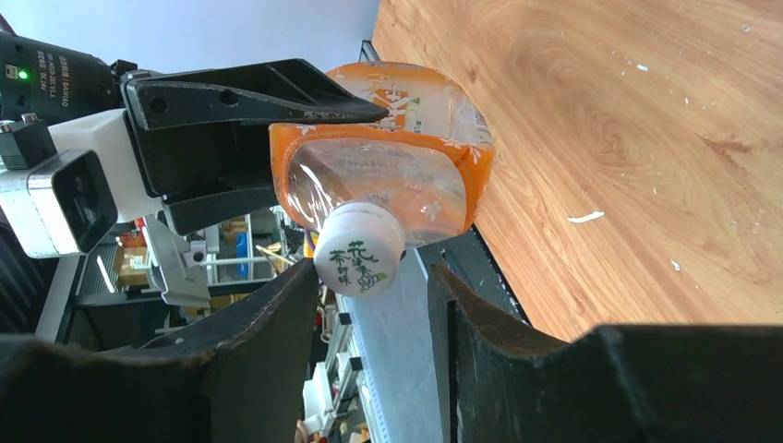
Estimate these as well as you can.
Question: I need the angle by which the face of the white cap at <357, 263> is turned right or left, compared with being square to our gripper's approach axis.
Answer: left by 6 deg

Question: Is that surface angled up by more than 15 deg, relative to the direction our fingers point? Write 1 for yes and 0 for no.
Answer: 1

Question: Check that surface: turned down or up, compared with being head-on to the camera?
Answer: down

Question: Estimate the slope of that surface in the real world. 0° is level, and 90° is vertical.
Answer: 63 deg

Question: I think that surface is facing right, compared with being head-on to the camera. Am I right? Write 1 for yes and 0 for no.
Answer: 0

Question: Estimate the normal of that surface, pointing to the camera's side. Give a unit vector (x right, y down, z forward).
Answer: x=-0.09, y=0.41, z=-0.91

